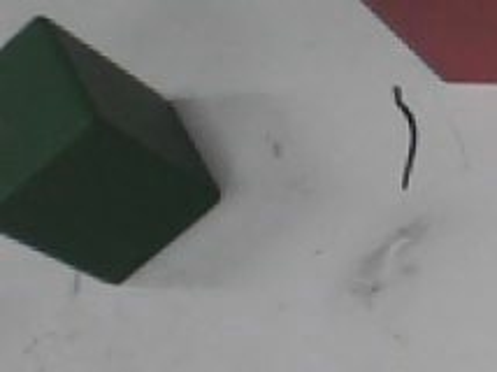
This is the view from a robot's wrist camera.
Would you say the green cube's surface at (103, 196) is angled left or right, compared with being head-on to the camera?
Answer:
Right.
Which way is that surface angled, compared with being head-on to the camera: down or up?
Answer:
Down.
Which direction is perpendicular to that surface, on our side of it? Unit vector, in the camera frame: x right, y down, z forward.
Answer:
x=0.31, y=0.65, z=-0.69
